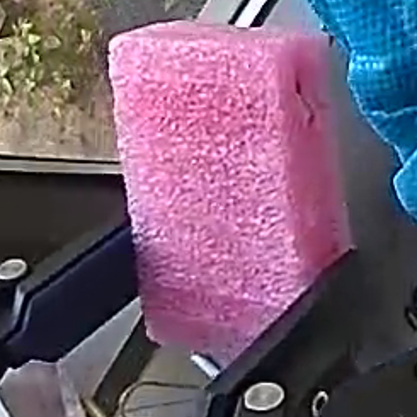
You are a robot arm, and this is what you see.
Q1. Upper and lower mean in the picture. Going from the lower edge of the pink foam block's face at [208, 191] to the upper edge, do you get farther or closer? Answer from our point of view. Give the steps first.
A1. Normal (right, down, forward): (-0.65, 0.28, -0.71)
Result: closer

